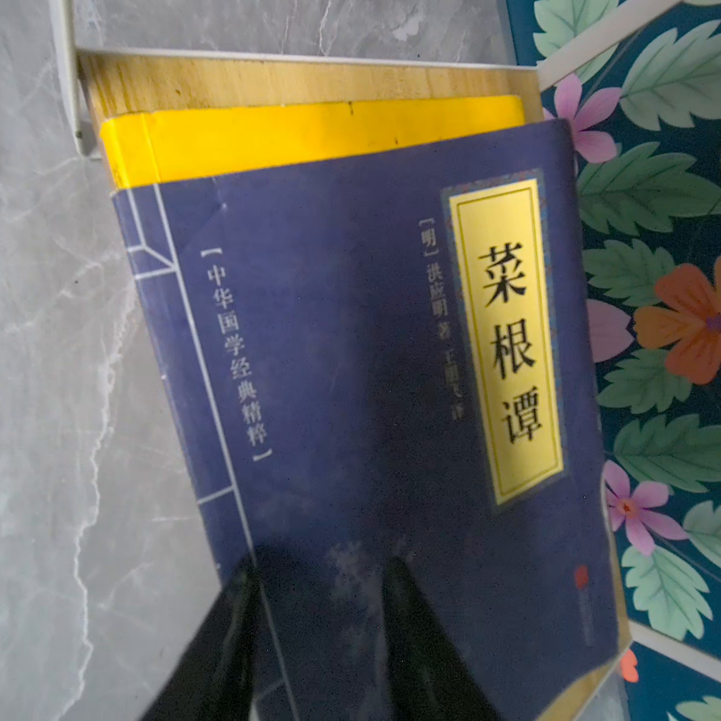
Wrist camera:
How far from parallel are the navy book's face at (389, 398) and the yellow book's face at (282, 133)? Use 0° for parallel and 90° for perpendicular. 4 deg
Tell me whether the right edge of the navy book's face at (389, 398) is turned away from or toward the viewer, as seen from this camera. away
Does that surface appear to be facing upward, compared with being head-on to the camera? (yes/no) no
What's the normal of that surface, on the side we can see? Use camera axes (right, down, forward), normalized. [0.48, 0.09, -0.87]
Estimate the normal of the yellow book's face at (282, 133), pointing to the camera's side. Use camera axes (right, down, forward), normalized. [0.54, 0.06, -0.84]
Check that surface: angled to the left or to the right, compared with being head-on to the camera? right
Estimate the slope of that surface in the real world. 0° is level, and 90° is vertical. 4 deg
